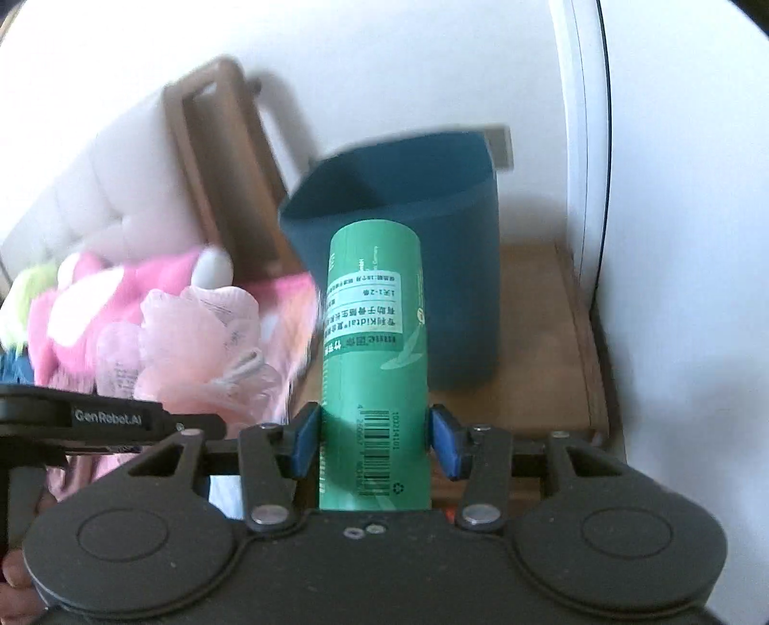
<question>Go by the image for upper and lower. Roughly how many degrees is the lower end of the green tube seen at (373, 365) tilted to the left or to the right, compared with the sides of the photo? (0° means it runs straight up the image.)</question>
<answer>0°</answer>
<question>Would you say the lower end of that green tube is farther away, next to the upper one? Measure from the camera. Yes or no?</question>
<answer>no</answer>
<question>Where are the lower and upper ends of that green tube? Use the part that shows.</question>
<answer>(373, 511) and (374, 219)</answer>
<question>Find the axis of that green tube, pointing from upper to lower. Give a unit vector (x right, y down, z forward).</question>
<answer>x=0.00, y=0.93, z=-0.37</answer>
